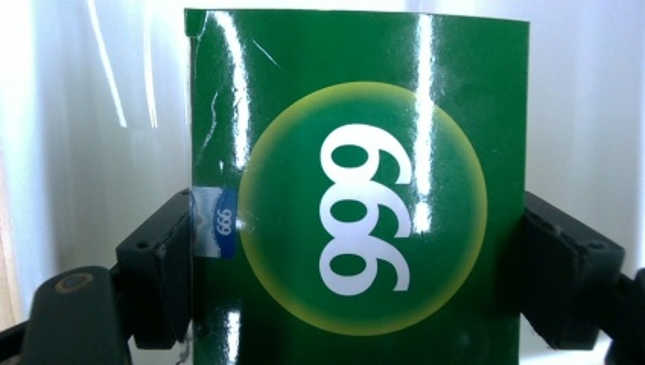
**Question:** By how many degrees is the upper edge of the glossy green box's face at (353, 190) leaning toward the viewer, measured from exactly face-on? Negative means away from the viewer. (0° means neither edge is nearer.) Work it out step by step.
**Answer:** Normal (right, down, forward): (0.04, 0.07, -1.00)
Result: 6

